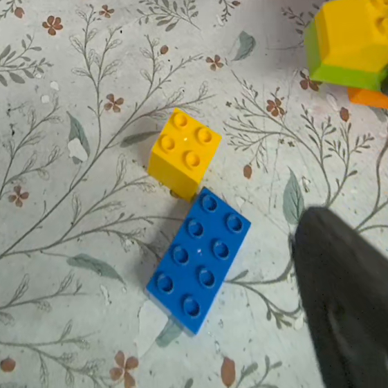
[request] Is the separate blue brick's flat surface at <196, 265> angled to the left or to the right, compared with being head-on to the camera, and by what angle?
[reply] Right by 8 degrees.
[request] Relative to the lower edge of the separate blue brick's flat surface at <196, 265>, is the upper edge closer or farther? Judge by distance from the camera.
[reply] Farther.
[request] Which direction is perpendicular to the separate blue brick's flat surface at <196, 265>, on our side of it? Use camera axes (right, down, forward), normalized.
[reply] [0.13, -0.25, -0.96]
